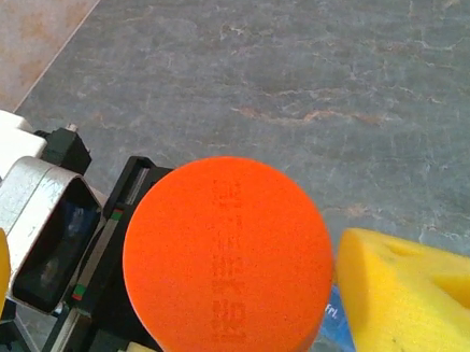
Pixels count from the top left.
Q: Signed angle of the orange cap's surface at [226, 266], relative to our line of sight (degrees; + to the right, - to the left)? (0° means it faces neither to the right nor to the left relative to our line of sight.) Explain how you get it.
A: Normal (right, down, forward): [0.03, -0.39, -0.92]
Result: 1
